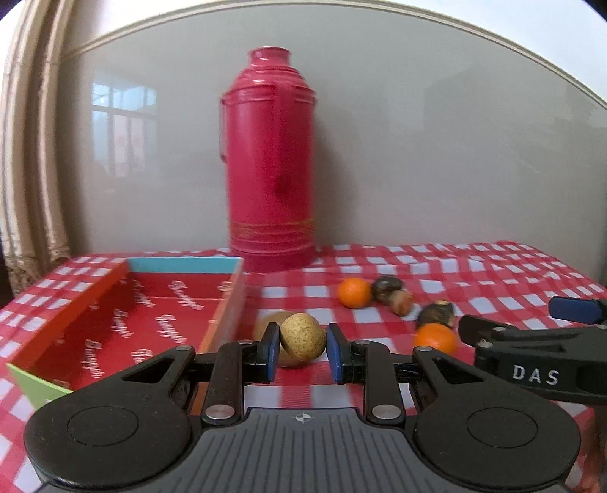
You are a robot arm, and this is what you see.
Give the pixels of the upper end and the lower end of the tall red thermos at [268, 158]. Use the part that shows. [268, 46] and [271, 271]
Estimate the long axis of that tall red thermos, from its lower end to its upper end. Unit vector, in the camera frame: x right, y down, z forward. [0.00, -0.95, -0.32]
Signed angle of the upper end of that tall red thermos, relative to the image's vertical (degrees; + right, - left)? -1
